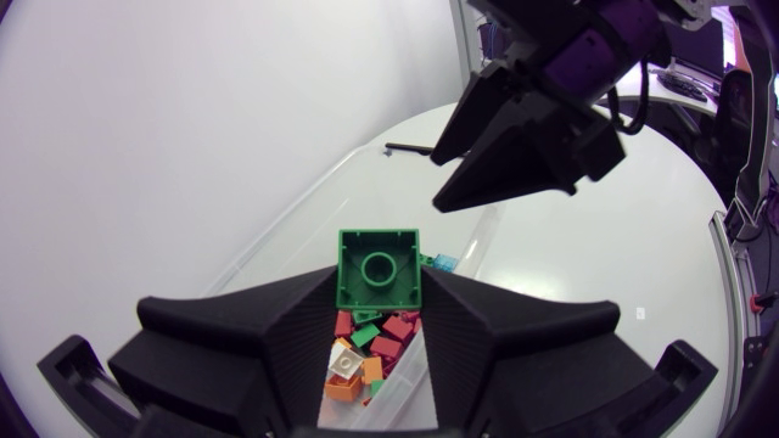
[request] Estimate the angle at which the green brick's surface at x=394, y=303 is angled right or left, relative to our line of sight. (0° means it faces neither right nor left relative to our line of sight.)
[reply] 3 degrees right
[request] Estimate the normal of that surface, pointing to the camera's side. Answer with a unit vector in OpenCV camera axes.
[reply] [0.03, -0.42, -0.91]
